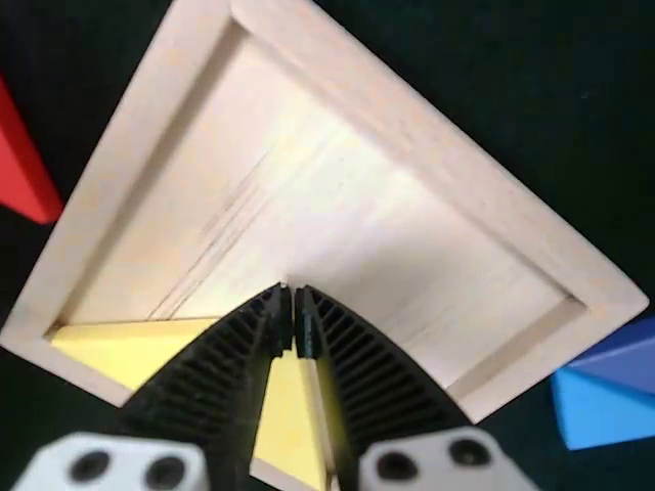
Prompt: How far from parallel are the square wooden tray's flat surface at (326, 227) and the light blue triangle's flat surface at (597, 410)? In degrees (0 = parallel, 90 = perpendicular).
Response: 5 deg

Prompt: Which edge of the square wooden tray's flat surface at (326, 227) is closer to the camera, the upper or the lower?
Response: The upper edge

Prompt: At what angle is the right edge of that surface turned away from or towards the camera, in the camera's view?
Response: 2 deg towards the camera

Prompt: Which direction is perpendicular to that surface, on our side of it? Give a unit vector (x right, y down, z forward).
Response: x=-0.02, y=0.49, z=-0.87

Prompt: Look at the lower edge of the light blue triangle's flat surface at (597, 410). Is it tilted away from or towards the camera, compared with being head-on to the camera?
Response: Away from the camera

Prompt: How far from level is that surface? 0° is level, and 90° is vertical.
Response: 4 deg

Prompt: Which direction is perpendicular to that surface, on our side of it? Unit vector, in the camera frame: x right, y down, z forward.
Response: x=-0.03, y=0.42, z=-0.91

